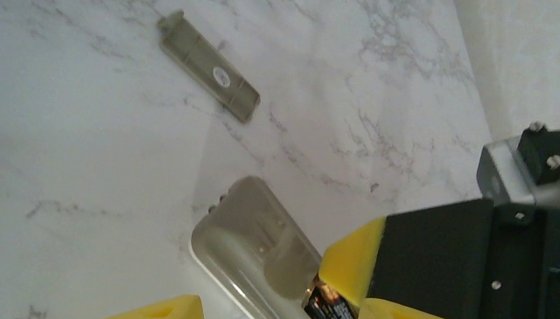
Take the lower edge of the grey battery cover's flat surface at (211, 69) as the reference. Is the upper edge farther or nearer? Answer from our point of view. Farther
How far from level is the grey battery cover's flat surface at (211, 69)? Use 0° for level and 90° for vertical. 0°
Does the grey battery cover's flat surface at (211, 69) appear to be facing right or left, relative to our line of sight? Right
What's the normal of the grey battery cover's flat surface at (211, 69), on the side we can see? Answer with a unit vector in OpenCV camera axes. x=0.68, y=-0.30, z=-0.66
